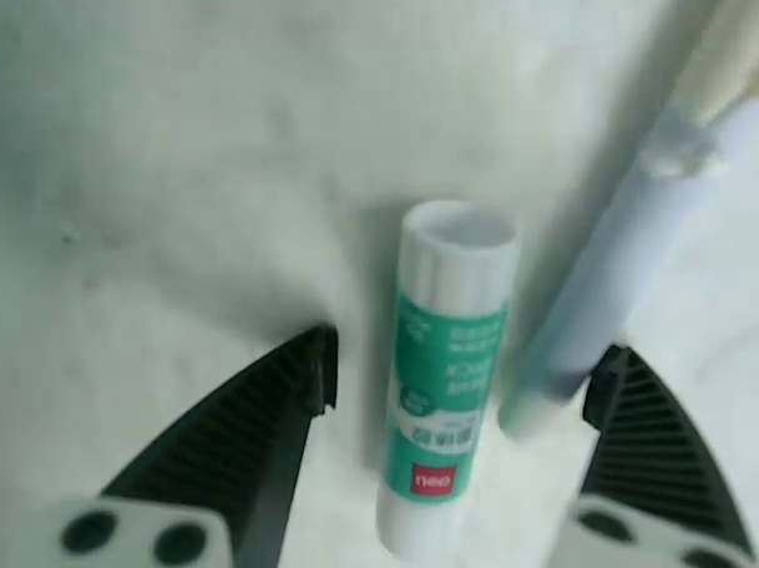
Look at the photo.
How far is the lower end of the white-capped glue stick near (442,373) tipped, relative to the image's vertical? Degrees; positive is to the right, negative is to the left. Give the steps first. Ends: lower (415,563); upper (467,202)
Result: -8
